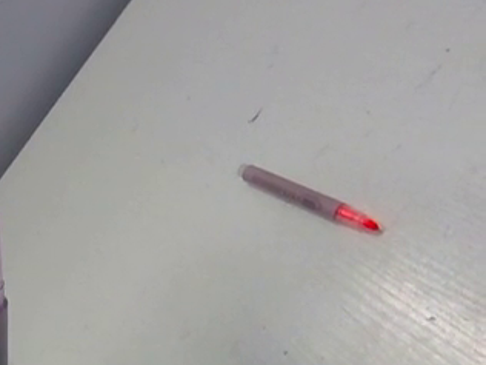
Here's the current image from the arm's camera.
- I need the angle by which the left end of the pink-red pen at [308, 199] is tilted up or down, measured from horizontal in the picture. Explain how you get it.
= Ends: left [240, 170]; right [380, 229]
Result: 23 deg up
